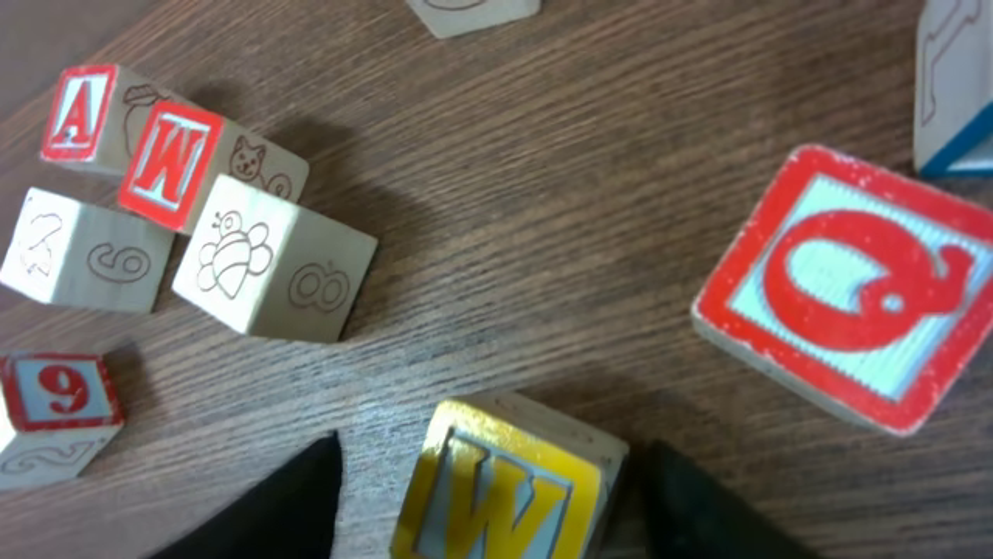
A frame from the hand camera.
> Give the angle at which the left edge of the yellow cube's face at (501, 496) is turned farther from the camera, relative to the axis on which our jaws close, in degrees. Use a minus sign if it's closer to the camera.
20
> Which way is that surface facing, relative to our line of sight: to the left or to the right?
Left
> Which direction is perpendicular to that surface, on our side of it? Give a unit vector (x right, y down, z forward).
x=-0.35, y=-0.19, z=-0.92
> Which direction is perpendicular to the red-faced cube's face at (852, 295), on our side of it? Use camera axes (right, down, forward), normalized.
x=-0.37, y=-0.17, z=-0.91
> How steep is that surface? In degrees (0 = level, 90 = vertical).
1°
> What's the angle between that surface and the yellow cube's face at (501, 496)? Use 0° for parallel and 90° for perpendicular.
2°
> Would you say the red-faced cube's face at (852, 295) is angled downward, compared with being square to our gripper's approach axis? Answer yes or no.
No
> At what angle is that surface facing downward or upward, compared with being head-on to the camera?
Up by 8°
